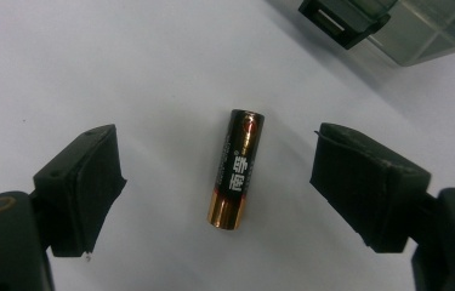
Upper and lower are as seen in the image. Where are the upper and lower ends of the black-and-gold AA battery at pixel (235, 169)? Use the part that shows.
(249, 111) and (221, 228)
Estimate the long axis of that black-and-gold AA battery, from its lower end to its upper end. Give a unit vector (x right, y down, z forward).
(0.22, -0.97, -0.08)
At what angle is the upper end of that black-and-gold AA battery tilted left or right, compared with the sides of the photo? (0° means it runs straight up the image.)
13 degrees right
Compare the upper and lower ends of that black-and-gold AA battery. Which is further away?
Lower
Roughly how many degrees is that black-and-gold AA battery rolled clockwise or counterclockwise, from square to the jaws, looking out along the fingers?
12 degrees clockwise
